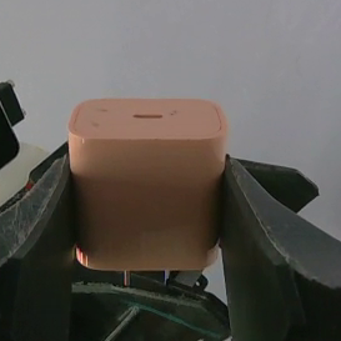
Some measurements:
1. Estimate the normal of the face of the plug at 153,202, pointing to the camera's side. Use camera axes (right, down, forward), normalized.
x=0.02, y=0.45, z=-0.89
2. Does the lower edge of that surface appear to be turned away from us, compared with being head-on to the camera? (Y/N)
Y
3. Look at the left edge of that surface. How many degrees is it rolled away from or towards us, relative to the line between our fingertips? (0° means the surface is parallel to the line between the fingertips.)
1° away
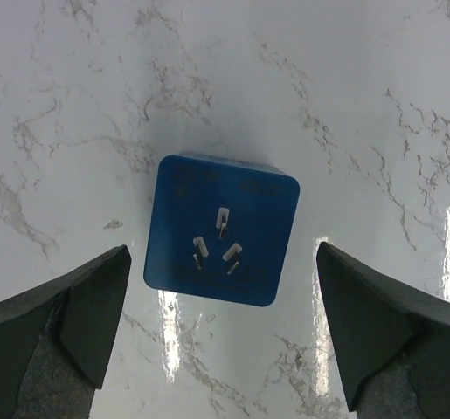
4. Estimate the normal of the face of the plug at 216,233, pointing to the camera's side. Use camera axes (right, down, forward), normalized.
x=0.02, y=0.19, z=-0.98
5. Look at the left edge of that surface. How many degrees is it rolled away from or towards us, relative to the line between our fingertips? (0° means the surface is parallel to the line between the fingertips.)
1° towards
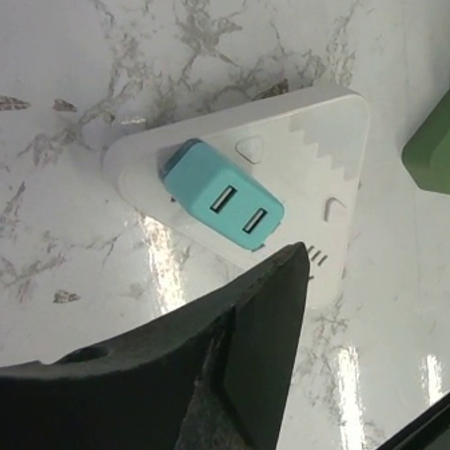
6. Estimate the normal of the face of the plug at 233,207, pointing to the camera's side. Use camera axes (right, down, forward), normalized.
x=0.32, y=0.36, z=-0.87
